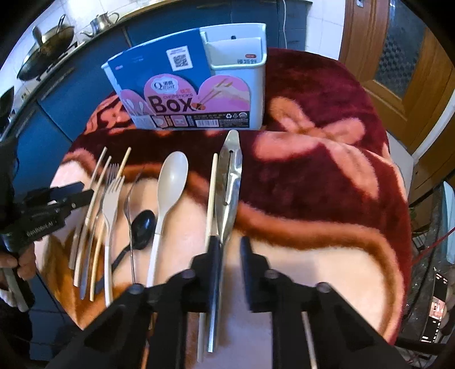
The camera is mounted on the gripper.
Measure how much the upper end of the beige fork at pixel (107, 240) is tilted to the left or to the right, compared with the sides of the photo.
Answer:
2° right.
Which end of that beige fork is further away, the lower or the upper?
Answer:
Upper.
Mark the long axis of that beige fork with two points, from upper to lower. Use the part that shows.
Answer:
(116, 174) and (111, 307)
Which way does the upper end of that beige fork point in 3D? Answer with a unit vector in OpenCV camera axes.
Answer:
(-0.09, -0.89, 0.44)
